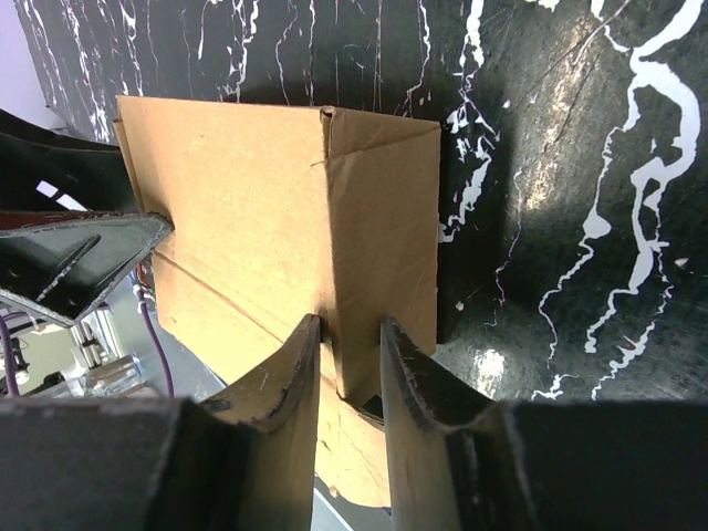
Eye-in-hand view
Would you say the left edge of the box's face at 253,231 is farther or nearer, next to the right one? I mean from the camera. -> Farther
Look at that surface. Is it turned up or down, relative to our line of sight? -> Down
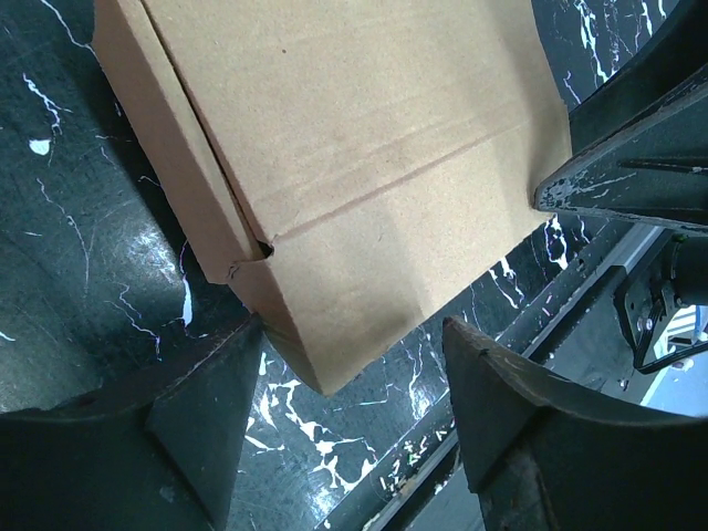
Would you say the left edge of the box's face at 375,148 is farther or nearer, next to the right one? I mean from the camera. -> Nearer
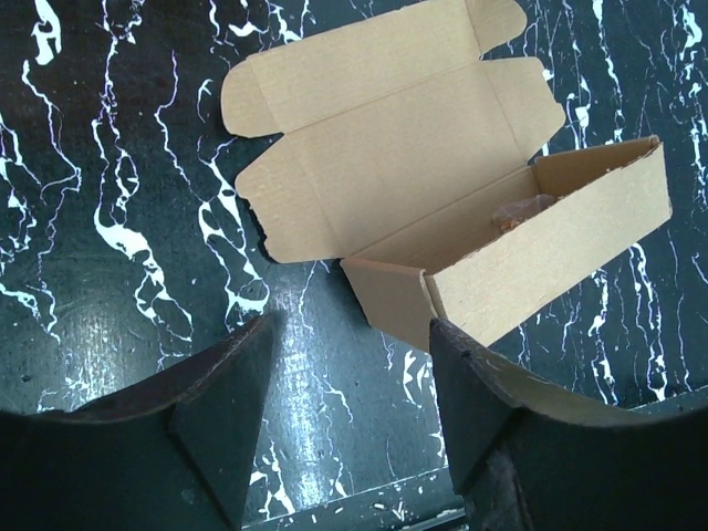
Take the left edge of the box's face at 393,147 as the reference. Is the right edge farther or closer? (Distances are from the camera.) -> Farther
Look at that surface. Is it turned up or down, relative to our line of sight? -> Up
